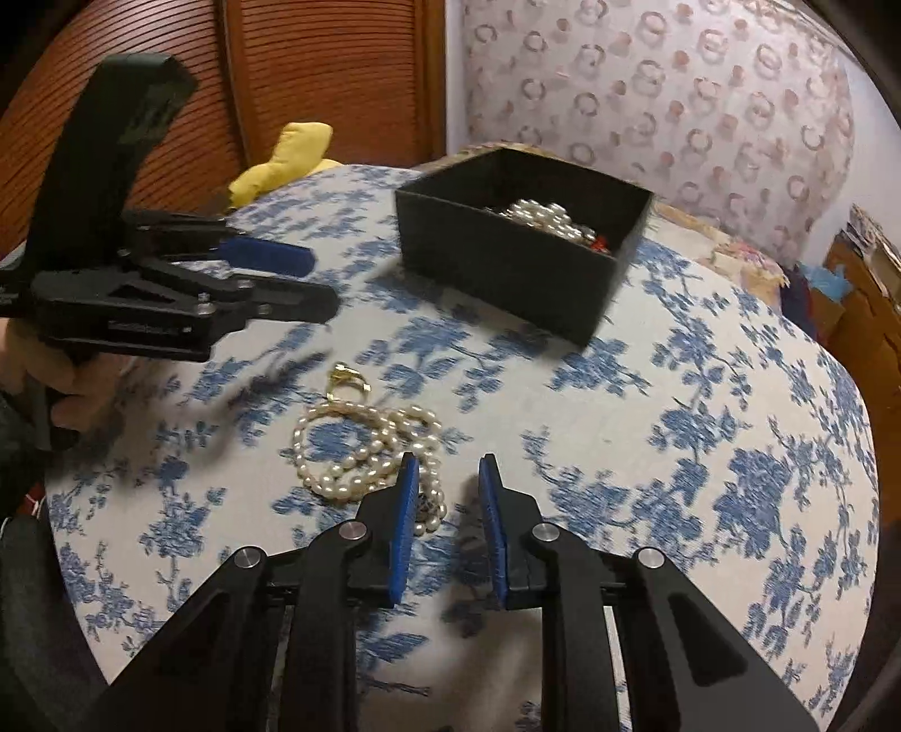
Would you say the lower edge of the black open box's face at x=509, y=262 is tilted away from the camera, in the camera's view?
yep
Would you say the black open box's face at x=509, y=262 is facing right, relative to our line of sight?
nope
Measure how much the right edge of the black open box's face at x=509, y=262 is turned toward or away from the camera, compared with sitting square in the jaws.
36 degrees toward the camera
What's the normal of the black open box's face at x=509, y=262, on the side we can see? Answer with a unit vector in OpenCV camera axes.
(-0.59, 0.64, -0.49)
